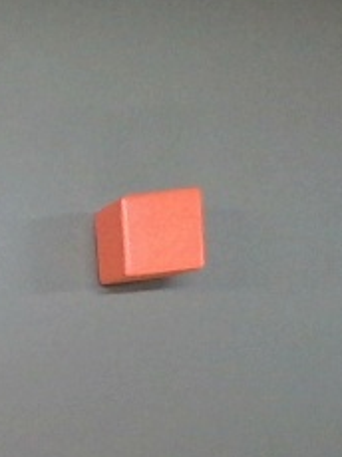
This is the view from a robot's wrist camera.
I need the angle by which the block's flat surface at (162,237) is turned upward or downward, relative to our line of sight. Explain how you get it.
Normal (right, down, forward): x=0.35, y=-0.08, z=-0.93
Result: 4 degrees up.
